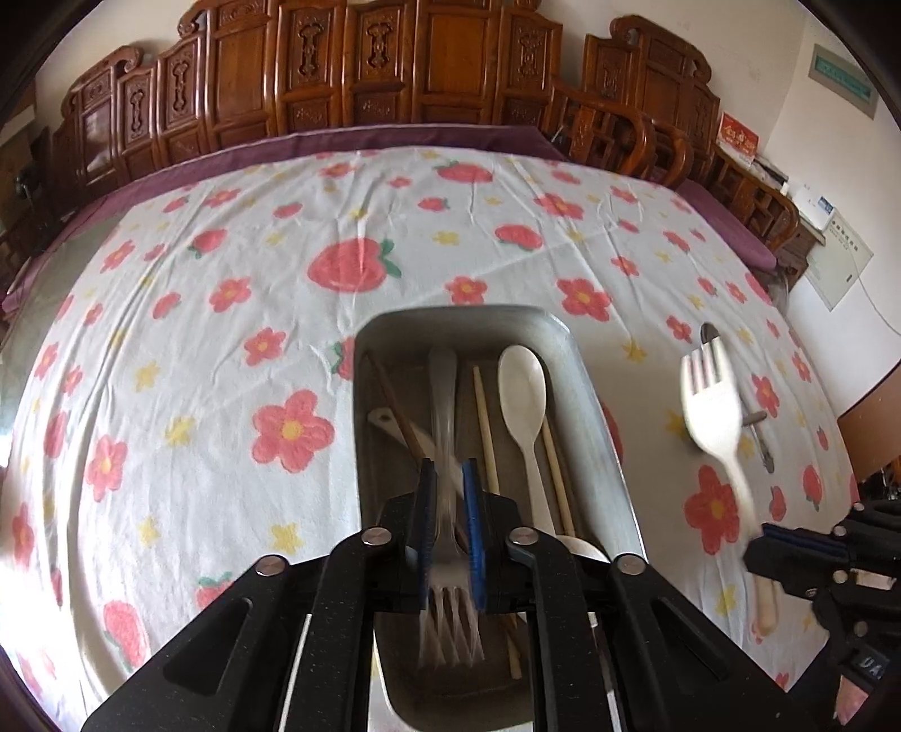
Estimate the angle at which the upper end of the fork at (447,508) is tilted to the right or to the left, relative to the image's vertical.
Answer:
left by 2°
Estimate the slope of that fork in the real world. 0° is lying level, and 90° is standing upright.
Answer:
1°
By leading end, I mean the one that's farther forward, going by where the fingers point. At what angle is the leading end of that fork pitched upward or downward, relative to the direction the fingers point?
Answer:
up by 43°
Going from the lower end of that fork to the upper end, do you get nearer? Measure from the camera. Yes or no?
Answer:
no
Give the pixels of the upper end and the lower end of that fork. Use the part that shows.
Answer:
(441,348) and (454,665)
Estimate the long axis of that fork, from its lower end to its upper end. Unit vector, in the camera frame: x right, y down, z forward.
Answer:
x=-0.04, y=-0.83, z=0.56
